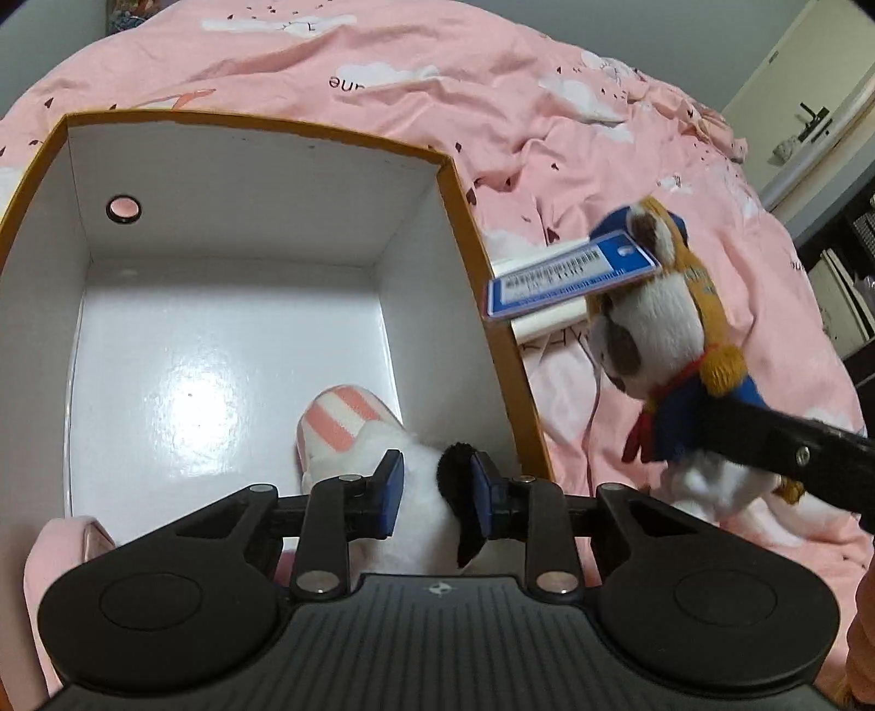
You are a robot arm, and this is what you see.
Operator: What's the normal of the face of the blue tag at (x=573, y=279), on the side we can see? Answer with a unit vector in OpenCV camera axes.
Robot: [-0.48, -0.63, -0.62]
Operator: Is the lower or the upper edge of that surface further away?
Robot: Upper.
